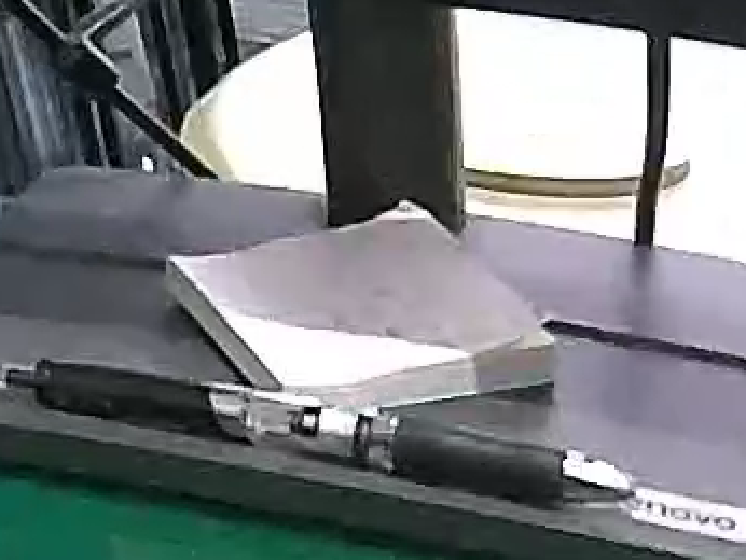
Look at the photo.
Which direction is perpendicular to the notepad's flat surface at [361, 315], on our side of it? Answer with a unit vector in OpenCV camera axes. (0.03, -0.91, -0.42)
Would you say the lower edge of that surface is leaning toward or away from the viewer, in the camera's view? Toward
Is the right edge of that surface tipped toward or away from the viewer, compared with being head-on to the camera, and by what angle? 4 degrees away
